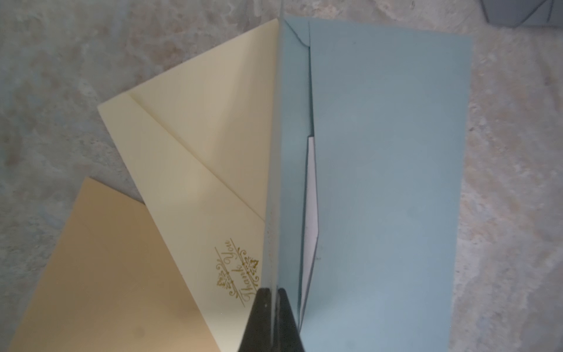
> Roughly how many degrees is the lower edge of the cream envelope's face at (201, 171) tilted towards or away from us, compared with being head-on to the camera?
towards us by 4°
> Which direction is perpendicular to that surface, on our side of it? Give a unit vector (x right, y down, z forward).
x=0.09, y=-0.04, z=-0.99
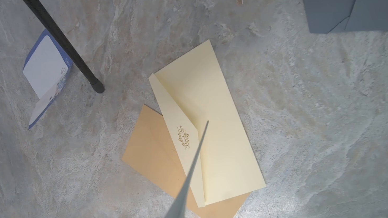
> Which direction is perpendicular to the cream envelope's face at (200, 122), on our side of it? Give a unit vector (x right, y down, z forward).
x=-0.21, y=-0.03, z=-0.98
